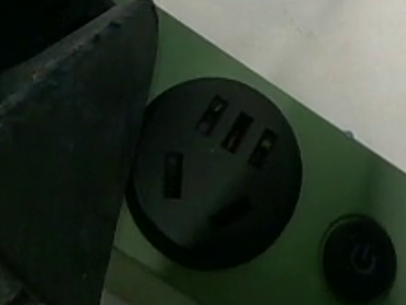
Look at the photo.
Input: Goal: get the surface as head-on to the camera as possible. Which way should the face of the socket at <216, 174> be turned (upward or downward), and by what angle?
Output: turn it down by 15 degrees
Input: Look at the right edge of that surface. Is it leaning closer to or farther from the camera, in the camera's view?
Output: farther
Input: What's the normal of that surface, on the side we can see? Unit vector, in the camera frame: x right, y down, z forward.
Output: [0.27, -0.27, -0.93]
